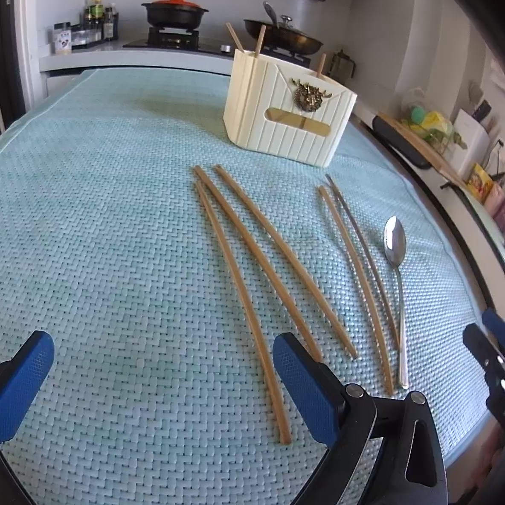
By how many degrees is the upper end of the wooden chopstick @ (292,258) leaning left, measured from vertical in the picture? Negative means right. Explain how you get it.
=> Ends: upper (216,165); lower (355,358)
Result: 36
